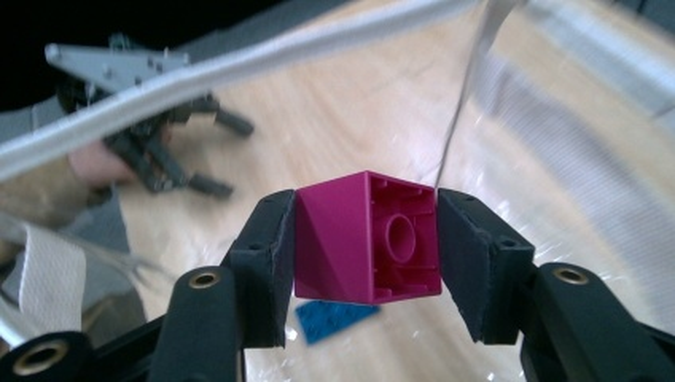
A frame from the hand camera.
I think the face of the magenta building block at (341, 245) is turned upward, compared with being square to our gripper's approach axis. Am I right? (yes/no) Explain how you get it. Normal (right, down, forward): x=-0.62, y=-0.07, z=-0.78
Fingers: x=-0.01, y=-0.31, z=0.95
Result: yes
